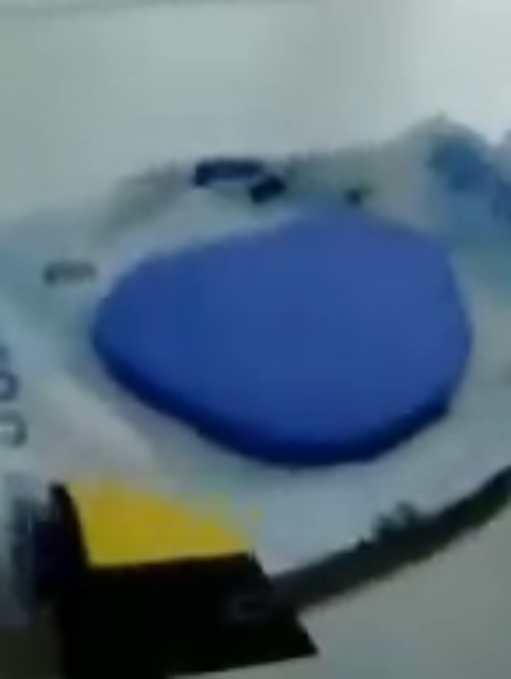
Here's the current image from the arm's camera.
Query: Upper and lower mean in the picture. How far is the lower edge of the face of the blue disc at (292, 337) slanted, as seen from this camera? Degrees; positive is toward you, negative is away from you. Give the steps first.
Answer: Normal (right, down, forward): [0.27, -0.68, -0.69]
Result: 45
